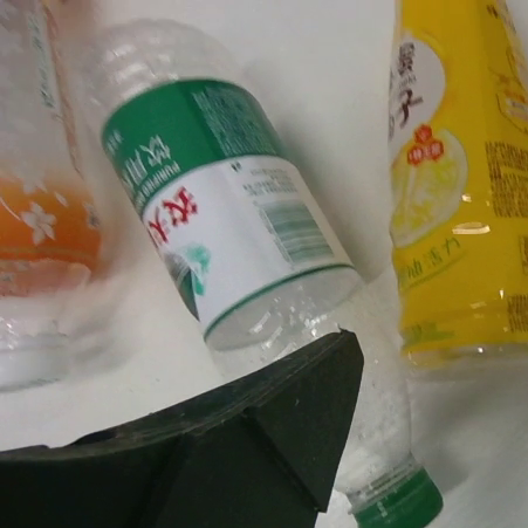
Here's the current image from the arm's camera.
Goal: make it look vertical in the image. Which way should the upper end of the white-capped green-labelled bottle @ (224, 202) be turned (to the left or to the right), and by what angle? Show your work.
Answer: Ends: upper (132, 22); lower (299, 348)
Result: turn it right by 27 degrees
